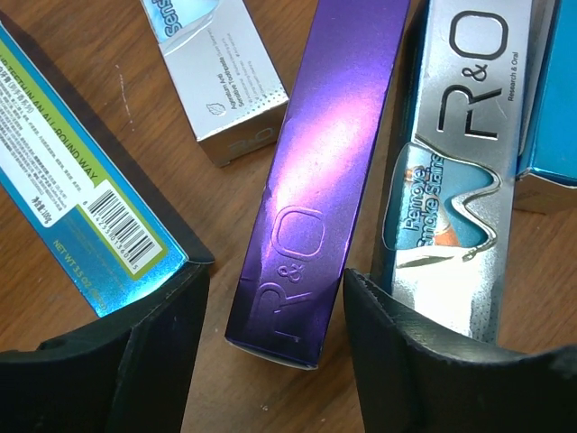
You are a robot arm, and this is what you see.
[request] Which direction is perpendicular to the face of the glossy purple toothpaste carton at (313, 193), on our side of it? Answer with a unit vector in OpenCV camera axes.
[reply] (-0.05, -0.12, -0.99)
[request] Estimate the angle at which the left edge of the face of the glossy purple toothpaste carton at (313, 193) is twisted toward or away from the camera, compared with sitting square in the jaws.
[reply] Away by 3 deg
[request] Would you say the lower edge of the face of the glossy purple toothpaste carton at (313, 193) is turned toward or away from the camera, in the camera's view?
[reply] Toward
